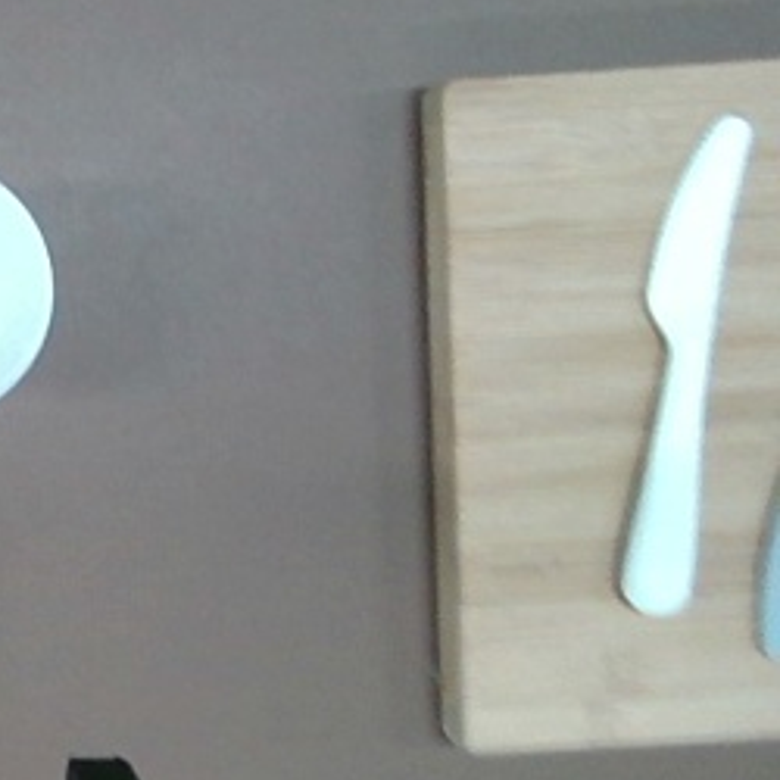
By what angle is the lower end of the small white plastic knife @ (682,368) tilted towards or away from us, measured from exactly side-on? 0 deg
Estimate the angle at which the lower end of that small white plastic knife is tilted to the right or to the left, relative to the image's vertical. left by 6 deg
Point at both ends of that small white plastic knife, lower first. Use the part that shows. (655,615) and (709,117)
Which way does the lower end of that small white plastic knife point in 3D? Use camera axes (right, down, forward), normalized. [-0.10, 0.99, 0.03]
